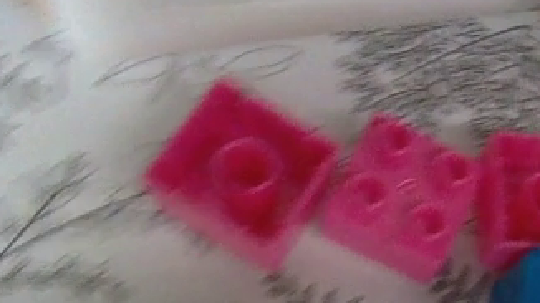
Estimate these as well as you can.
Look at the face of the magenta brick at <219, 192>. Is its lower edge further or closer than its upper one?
closer
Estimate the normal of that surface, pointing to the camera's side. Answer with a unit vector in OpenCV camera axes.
[0.11, -0.32, -0.94]
